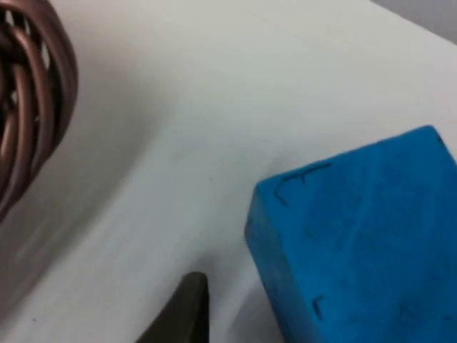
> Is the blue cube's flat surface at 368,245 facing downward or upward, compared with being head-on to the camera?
Upward.
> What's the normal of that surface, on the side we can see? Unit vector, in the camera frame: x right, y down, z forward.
(0.04, -0.42, -0.91)
